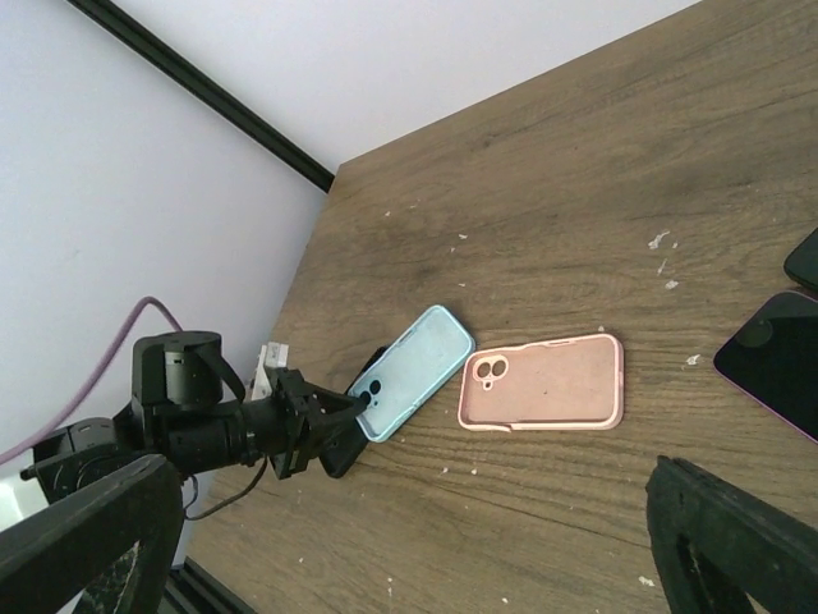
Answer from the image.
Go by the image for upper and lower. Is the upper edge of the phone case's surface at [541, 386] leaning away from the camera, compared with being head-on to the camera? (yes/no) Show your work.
Normal (right, down, forward): [-0.68, -0.43, -0.60]
Result: yes
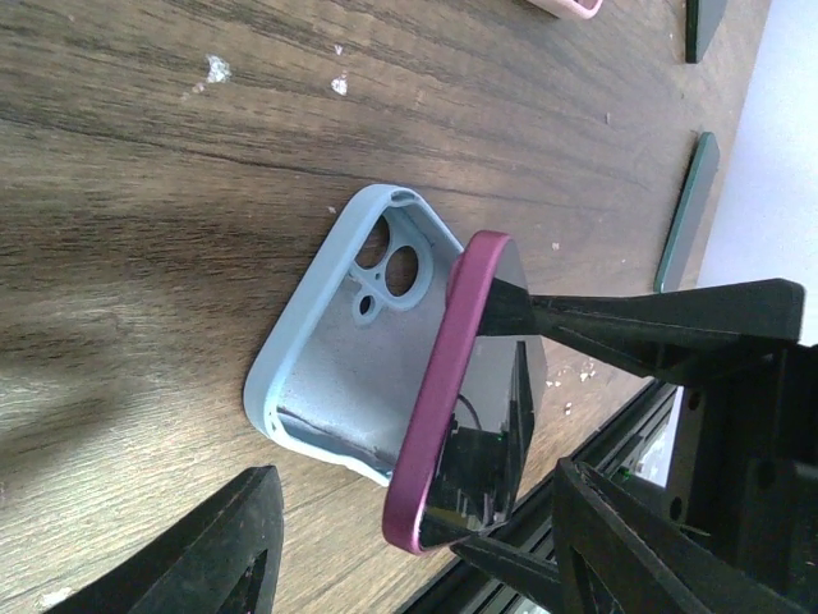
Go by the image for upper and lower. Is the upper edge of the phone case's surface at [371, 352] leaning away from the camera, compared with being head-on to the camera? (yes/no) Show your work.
Normal (right, down, forward): [0.75, 0.19, -0.64]
Result: no
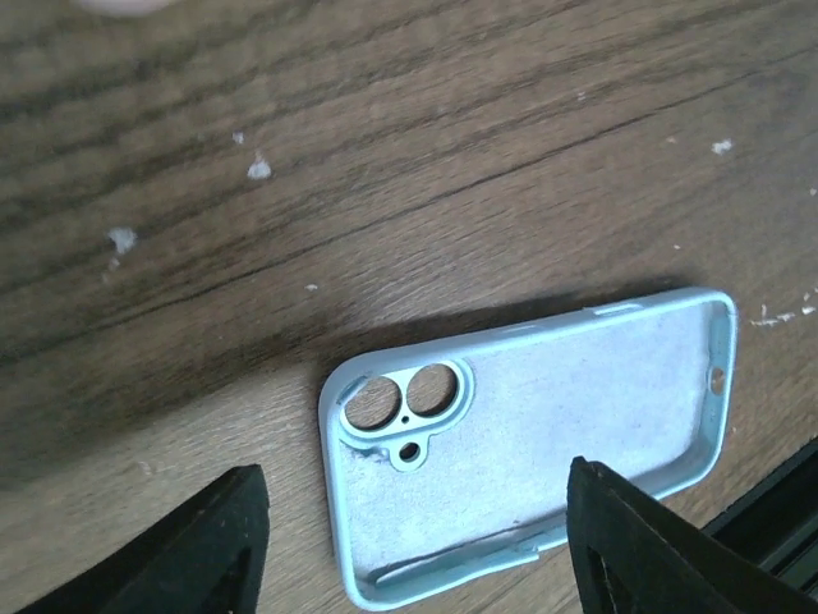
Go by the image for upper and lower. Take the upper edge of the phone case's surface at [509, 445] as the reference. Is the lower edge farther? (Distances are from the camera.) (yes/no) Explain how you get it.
Normal (right, down, forward): [0.39, 0.19, -0.90]
Result: yes
